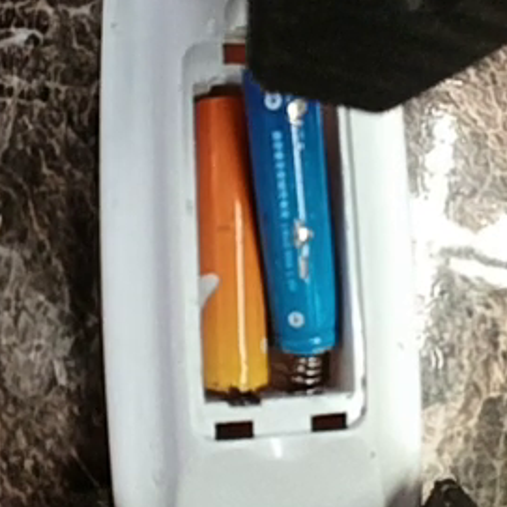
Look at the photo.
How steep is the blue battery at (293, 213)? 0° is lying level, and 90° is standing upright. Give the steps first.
Ends: upper (280, 70); lower (304, 356)
Axis, lower to upper (right, down, forward): (-0.08, -0.99, -0.07)
Up: (0.17, -0.10, -0.98)
Result: 9 degrees

